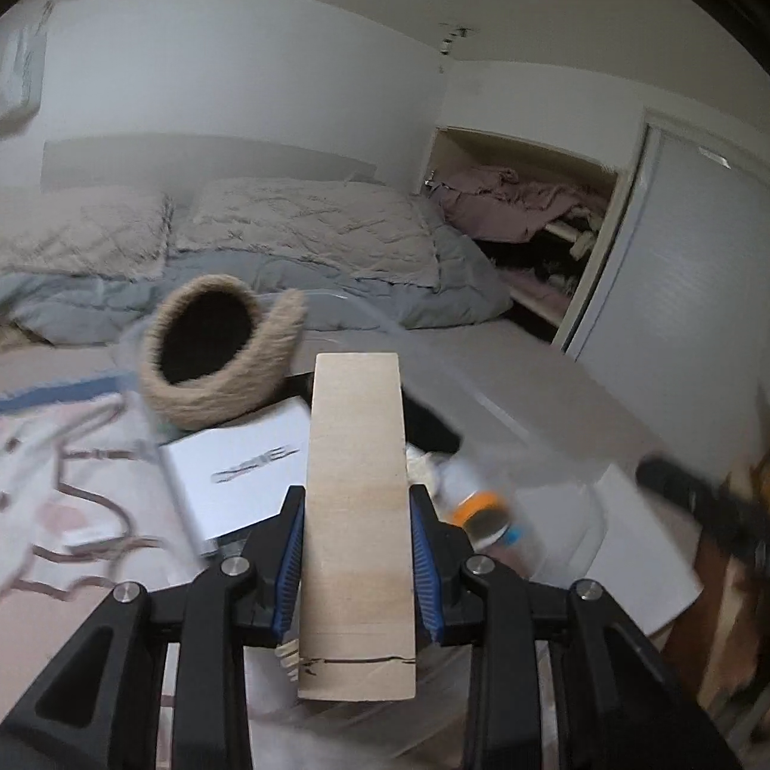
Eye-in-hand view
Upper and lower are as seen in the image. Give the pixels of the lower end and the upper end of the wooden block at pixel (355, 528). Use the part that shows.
(357, 700) and (353, 353)
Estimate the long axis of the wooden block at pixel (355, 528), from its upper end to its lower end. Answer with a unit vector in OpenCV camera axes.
(0.06, 0.82, -0.56)
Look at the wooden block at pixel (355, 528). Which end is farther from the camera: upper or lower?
Upper
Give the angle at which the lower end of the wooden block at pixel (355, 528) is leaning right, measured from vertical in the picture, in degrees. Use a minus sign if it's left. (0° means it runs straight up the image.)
1
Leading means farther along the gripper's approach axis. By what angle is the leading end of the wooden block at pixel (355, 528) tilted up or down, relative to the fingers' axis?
43° up
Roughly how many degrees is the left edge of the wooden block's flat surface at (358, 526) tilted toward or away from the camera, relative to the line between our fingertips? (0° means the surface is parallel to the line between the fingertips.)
1° toward
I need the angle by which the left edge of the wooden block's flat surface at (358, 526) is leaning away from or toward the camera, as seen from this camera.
2° toward
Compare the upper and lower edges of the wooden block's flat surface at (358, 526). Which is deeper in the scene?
Upper
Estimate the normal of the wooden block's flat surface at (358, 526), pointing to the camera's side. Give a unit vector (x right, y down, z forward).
(0.10, -0.57, -0.81)
